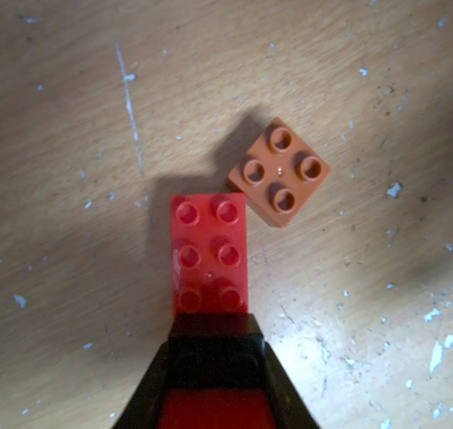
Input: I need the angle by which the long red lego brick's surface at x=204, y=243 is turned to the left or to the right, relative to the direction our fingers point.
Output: 0°.
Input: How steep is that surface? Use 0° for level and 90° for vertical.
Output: 3°.
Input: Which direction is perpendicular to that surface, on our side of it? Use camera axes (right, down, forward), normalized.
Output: [0.06, -0.01, -1.00]
